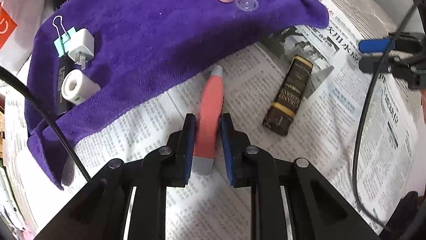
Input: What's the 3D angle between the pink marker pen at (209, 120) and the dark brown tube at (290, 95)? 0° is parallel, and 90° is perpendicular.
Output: 27 deg.
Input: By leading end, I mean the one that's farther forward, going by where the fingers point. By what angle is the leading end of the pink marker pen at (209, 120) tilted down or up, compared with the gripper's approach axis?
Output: 46 deg up.
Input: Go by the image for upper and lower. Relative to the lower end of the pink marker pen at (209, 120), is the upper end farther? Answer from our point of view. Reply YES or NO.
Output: YES
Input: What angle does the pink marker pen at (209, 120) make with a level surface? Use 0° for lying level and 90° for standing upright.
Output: 2 deg.
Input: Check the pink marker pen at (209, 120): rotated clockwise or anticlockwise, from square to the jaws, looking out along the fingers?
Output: Clockwise.
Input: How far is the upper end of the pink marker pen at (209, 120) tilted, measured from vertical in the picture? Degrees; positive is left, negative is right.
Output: -9
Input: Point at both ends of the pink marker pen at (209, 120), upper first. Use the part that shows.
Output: (217, 64) and (200, 175)
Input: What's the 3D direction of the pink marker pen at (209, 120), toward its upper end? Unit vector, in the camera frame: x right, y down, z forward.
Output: [0.14, -0.96, 0.25]
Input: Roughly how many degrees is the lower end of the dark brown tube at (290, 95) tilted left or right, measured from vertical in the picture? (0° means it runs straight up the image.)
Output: 24 deg left.
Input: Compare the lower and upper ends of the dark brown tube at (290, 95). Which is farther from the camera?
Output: Upper.
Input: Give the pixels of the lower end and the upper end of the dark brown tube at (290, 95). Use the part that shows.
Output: (271, 131) and (305, 57)
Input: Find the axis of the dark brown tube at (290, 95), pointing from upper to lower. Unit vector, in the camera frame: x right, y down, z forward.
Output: [-0.57, 0.80, -0.17]
